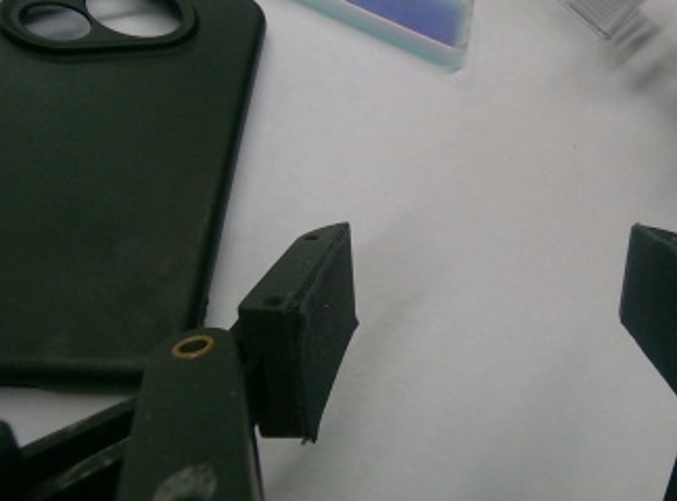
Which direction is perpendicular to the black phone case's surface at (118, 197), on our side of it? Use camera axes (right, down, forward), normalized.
[0.20, -0.47, -0.86]
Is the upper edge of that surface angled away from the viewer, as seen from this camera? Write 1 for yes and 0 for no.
1
